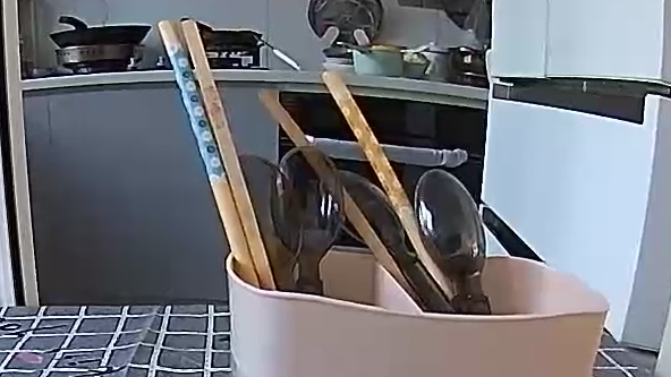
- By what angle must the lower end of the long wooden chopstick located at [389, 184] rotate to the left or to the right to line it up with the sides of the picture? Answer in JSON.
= {"turn": "left", "degrees": 27}
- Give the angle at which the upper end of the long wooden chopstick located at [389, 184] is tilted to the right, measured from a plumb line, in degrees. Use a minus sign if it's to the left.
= -31
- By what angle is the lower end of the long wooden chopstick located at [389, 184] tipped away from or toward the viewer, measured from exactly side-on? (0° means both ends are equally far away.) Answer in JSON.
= {"direction": "toward", "degrees": 13}
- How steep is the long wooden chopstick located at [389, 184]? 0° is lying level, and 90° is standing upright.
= 53°
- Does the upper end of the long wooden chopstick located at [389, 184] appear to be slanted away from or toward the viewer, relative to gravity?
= away
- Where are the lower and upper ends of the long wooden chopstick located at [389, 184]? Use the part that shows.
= [445, 302] and [328, 69]
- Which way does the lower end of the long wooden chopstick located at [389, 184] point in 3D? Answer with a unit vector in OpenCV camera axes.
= [0.41, 0.88, -0.25]
